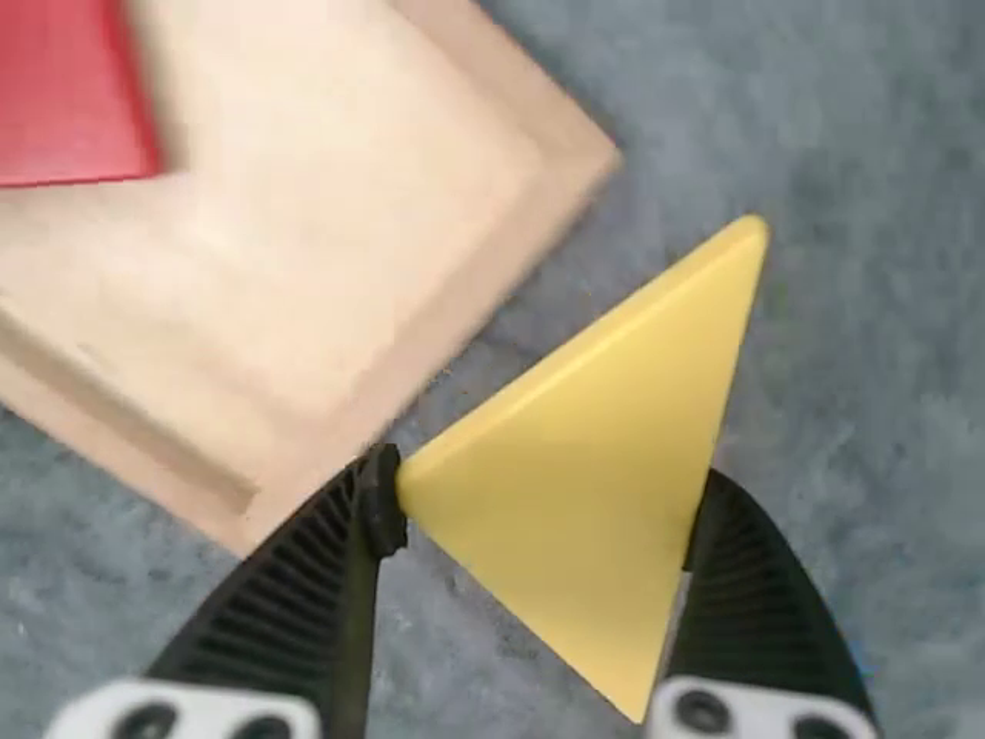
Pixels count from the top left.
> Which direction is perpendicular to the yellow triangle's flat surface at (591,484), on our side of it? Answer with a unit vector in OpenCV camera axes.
(0.01, 0.41, -0.91)
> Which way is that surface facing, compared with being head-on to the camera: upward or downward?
Down
